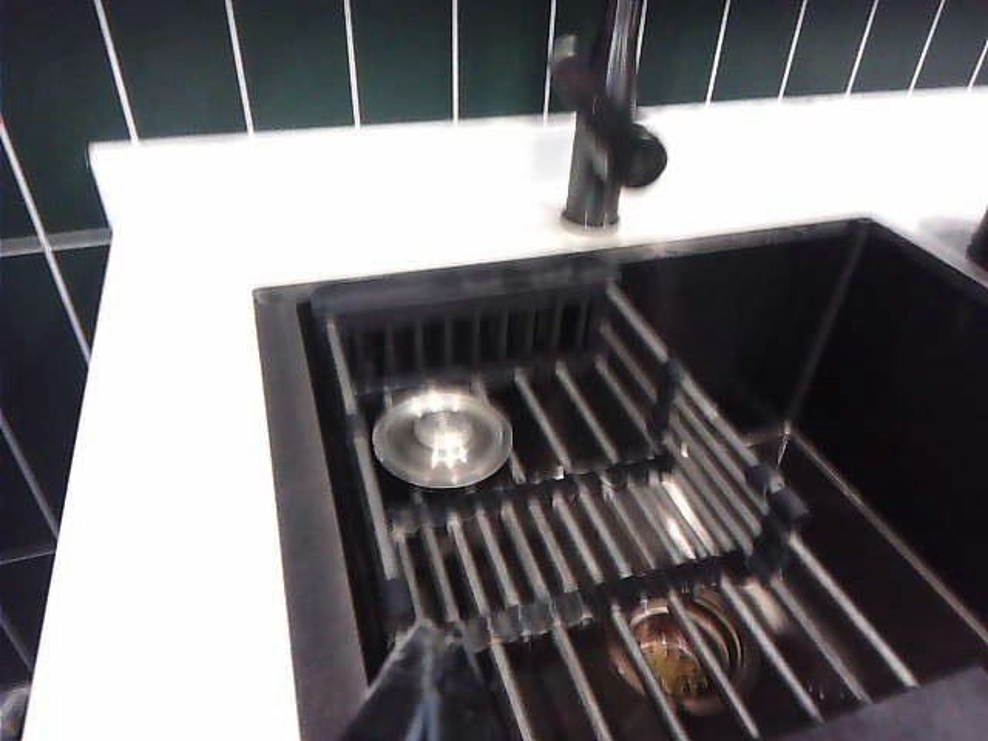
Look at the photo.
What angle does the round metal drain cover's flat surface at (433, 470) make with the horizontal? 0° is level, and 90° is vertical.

4 degrees

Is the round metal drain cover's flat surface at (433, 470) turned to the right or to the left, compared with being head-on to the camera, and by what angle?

right by 1 degree

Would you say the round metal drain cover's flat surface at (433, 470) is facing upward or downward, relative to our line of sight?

up

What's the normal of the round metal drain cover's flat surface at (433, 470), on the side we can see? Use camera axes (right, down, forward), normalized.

(0.07, -0.76, -0.65)

